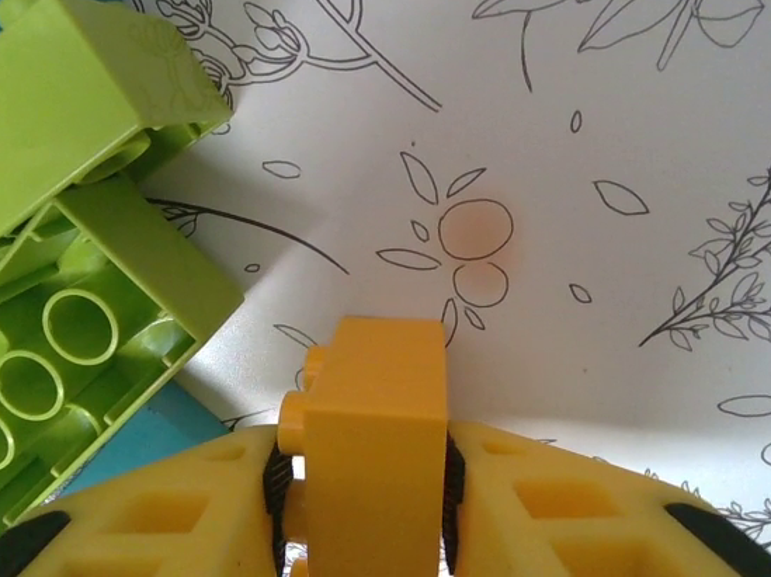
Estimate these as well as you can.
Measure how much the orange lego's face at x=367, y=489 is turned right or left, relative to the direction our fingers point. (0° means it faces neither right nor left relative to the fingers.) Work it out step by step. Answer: Normal (right, down, forward): [-0.04, 0.38, -0.93]
Fingers: [-0.05, -0.50, 0.86]
Result: left by 5°
